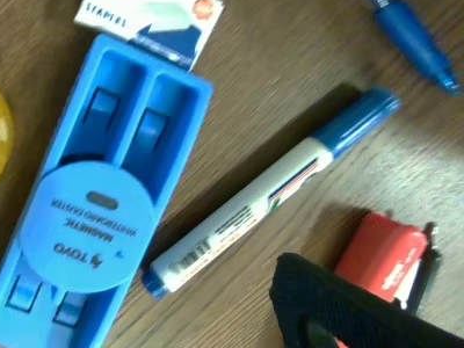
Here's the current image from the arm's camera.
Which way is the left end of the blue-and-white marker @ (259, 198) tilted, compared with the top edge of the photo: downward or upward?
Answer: Down.
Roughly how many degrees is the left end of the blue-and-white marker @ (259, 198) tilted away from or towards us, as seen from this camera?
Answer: Towards by 13°.
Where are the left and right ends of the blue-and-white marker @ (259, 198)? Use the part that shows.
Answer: (146, 289) and (390, 92)
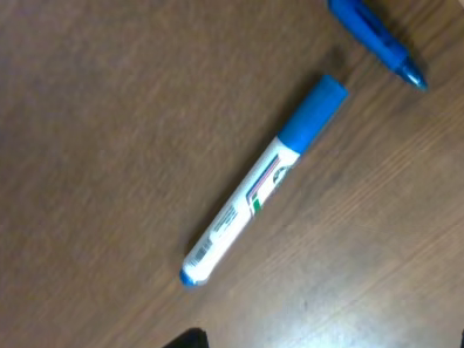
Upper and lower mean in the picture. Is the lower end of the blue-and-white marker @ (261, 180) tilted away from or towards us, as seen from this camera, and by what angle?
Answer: Away by 23°.
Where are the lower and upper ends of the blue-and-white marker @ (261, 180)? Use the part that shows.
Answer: (184, 284) and (336, 81)
